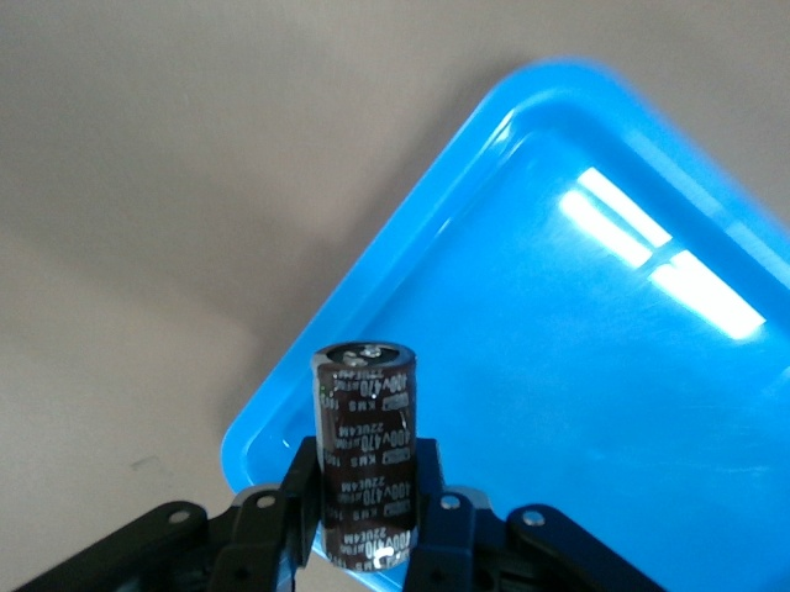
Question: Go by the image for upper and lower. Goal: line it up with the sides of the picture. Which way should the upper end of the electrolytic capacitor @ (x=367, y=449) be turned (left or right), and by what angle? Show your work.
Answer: Ends: upper (x=364, y=342); lower (x=370, y=571)
Result: turn it 2 degrees right

